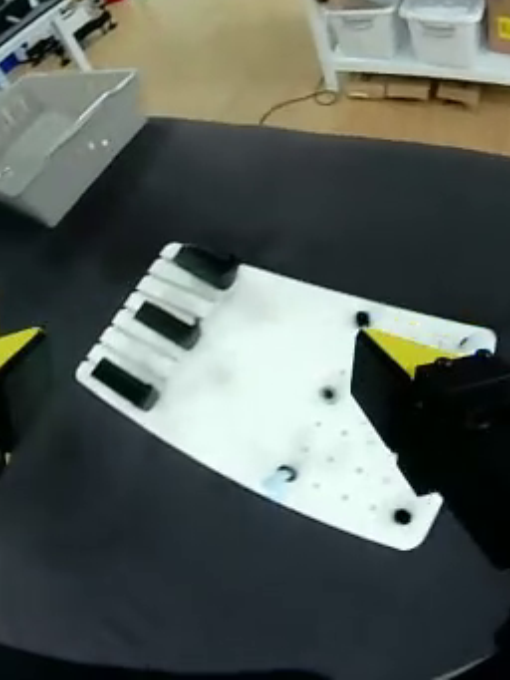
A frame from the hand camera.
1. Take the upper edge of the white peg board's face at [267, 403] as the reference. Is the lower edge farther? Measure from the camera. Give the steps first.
Normal (right, down, forward): x=-0.27, y=-0.40, z=-0.88
Result: no
